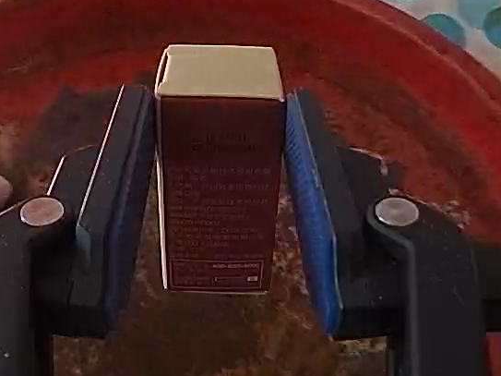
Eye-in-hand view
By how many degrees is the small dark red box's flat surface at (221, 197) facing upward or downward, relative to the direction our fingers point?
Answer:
Down by 3 degrees
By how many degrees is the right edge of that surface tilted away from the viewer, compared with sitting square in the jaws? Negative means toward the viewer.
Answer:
-1
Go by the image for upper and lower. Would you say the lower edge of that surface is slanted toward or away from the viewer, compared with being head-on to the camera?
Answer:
Away
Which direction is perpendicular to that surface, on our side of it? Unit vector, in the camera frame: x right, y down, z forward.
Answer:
[0.02, 0.65, -0.76]
